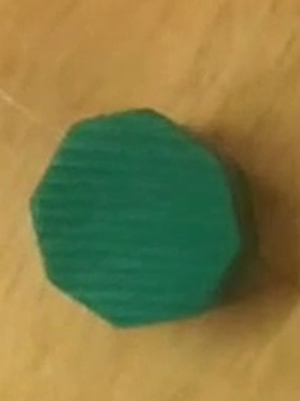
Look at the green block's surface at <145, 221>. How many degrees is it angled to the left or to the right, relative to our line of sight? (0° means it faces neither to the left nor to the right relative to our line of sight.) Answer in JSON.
{"direction": "left", "degrees": 8}
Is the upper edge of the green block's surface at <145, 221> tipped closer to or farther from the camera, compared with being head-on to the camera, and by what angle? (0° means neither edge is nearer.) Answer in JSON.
{"direction": "closer", "degrees": 3}
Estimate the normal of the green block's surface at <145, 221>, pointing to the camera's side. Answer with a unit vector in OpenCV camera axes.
x=-0.13, y=0.04, z=-0.99
